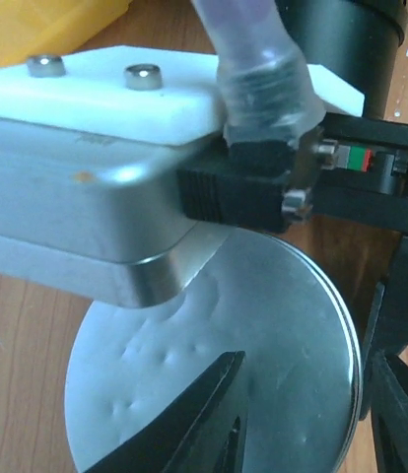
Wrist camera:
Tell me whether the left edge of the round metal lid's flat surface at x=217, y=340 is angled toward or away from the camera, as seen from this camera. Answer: away
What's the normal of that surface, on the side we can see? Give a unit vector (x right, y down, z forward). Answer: [-0.40, -0.18, -0.90]
